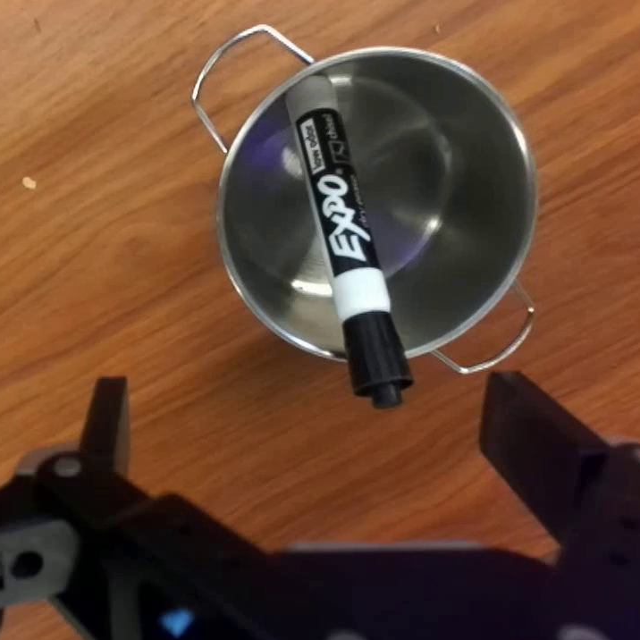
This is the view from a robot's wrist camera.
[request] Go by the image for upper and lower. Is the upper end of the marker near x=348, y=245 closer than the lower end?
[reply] no
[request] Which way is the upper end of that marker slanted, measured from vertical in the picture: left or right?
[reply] left
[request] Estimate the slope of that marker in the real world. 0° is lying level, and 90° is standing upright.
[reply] 35 degrees
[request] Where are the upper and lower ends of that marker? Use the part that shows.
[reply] x=307, y=77 and x=388, y=407
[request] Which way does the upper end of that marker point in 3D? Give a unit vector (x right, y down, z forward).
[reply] (-0.21, -0.94, 0.28)
